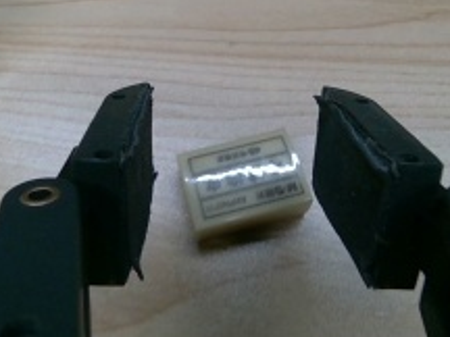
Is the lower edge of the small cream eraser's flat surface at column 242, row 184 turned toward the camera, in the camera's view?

yes

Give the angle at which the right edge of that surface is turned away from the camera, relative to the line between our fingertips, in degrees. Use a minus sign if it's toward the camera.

-3

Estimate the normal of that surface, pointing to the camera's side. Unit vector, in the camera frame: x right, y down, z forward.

[0.01, -0.28, -0.96]

